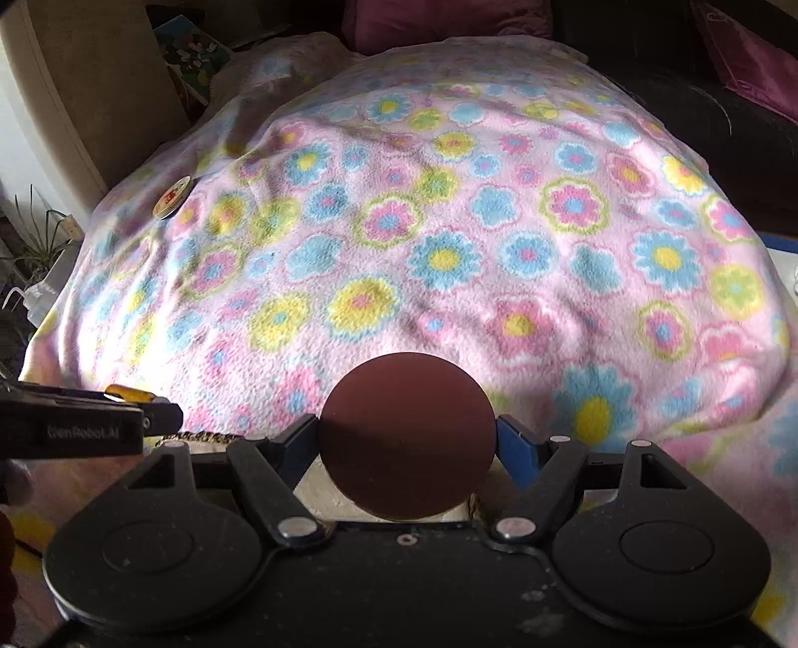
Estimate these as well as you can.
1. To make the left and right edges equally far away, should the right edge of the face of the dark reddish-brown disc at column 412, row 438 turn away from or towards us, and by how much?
Turn it 2 deg away from us
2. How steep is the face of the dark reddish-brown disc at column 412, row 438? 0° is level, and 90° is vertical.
13 deg
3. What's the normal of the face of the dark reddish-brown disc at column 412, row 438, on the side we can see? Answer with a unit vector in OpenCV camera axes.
[-0.07, -0.40, -0.91]
